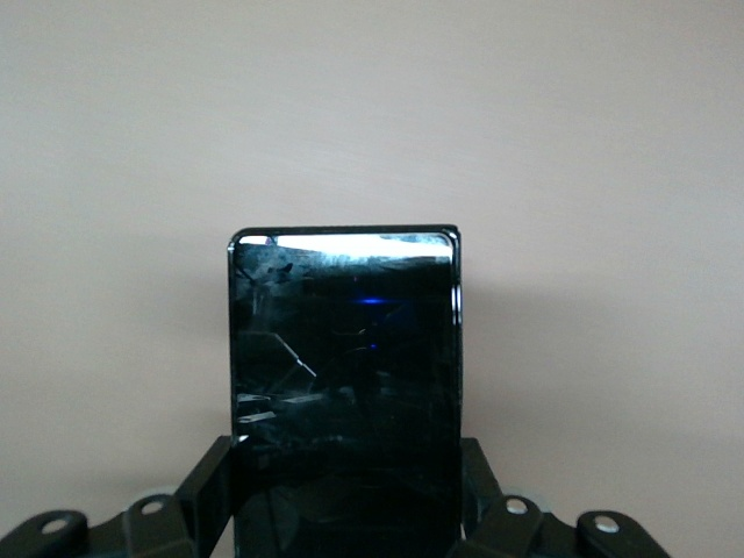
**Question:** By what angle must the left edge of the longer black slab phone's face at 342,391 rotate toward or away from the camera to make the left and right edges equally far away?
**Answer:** Turn it toward the camera by 6 degrees

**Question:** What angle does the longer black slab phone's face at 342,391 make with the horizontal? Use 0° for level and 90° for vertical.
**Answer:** 6 degrees

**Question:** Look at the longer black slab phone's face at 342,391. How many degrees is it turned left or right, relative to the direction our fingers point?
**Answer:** Left by 1 degree

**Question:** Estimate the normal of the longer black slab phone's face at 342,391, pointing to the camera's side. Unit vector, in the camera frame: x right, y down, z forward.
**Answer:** [-0.03, 0.00, -1.00]

